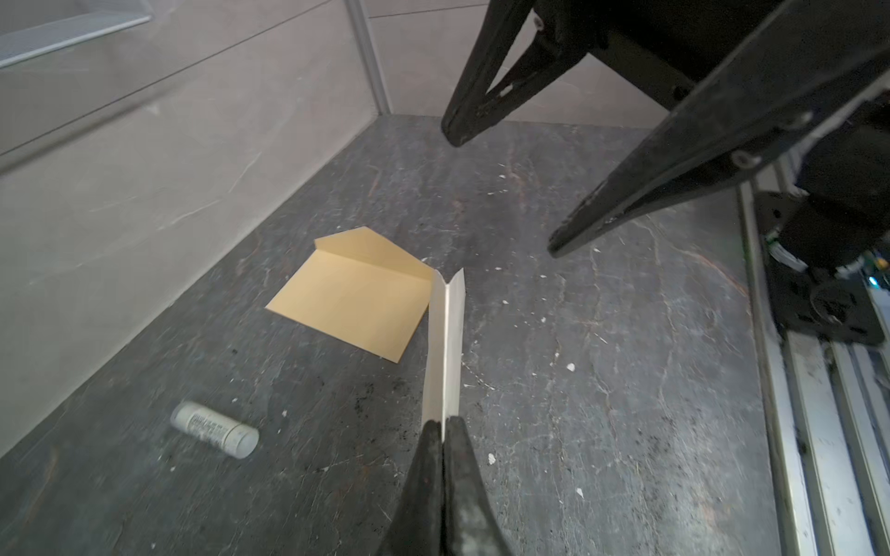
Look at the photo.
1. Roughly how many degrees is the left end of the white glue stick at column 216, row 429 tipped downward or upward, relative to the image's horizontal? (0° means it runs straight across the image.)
up by 25°
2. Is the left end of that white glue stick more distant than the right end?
yep
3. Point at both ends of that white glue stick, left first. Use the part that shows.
column 174, row 410 and column 254, row 448
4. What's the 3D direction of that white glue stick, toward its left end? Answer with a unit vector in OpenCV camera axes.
[-0.94, -0.18, 0.30]
